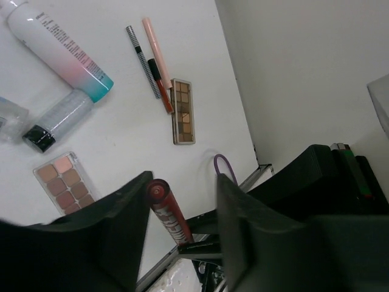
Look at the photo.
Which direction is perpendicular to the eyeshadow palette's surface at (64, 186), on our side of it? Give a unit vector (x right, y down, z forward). (0.74, -0.08, -0.67)
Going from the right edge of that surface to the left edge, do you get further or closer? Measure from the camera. closer
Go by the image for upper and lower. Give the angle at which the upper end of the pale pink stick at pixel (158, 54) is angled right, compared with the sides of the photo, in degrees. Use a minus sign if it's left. -19
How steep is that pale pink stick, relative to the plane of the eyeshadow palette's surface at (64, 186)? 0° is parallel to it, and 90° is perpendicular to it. 1°
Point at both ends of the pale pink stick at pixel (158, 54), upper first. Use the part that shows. (145, 18) and (169, 88)
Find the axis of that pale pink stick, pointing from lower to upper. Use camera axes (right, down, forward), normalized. (-0.32, -0.92, -0.22)
